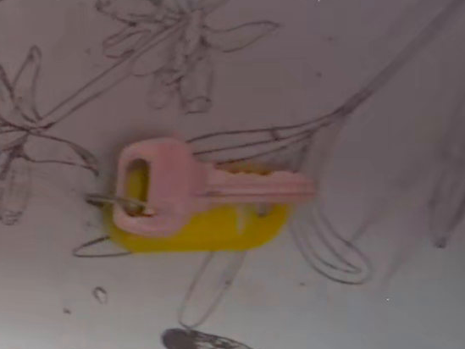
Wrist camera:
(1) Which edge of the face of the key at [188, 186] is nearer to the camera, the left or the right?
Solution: Left.
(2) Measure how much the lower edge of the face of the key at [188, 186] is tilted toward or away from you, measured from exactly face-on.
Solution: 7° away.
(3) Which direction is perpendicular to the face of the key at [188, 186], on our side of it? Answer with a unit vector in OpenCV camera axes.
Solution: [0.63, 0.09, -0.77]
